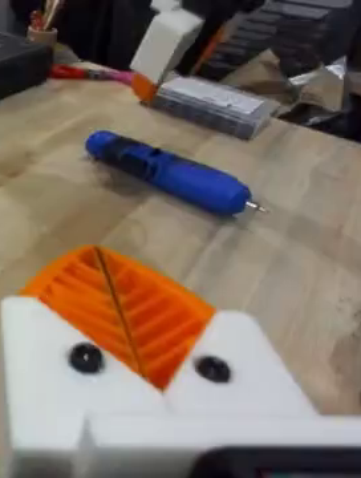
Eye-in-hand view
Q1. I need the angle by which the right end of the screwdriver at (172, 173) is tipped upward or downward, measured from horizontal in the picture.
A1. 23 degrees downward.

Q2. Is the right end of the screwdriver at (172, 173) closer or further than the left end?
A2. Closer.

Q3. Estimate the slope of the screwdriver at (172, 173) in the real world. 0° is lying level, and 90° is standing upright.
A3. 2 degrees.

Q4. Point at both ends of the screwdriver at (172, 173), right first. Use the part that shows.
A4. (266, 213) and (87, 137)

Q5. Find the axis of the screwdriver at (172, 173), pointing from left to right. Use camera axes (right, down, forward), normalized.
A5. [0.85, 0.46, -0.26]

